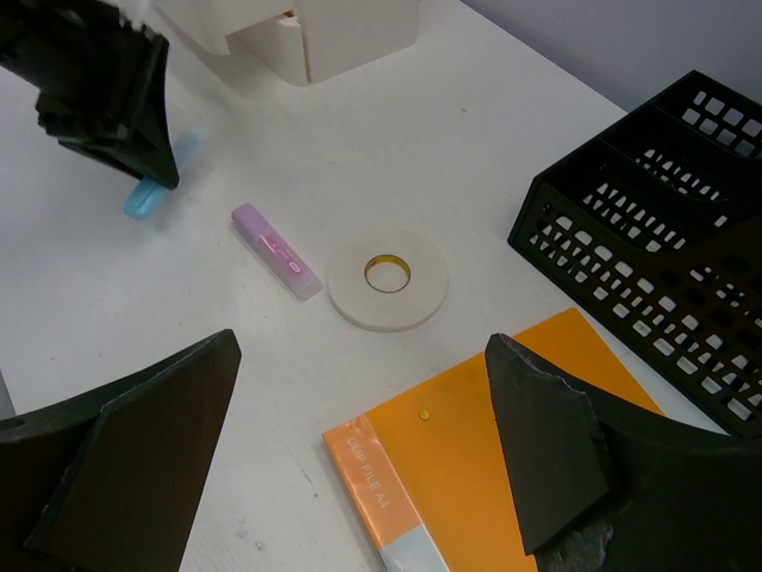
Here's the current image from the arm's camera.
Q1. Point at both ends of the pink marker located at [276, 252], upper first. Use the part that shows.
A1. [237, 207] and [314, 295]

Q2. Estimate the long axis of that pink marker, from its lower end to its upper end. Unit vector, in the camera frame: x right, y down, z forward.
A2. x=-0.65, y=-0.69, z=0.32

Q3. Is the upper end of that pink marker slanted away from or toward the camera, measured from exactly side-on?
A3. away

